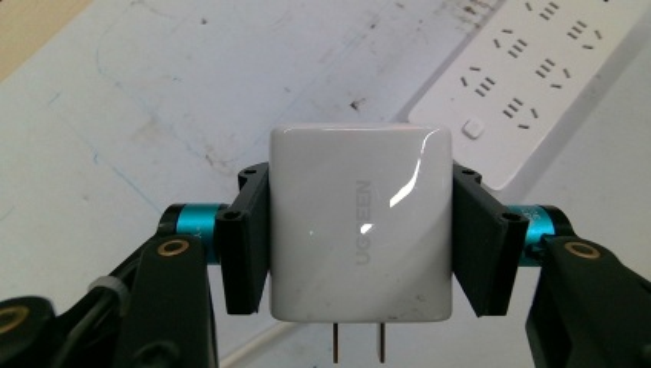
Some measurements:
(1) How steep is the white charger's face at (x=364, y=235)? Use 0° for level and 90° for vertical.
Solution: 8°.
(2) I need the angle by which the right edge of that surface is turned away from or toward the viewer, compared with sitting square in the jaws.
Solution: 1° toward the viewer.
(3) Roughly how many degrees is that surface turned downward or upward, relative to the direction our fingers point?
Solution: 20° upward.
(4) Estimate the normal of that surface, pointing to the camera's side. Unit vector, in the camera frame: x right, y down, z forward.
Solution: x=-0.01, y=-0.05, z=-1.00
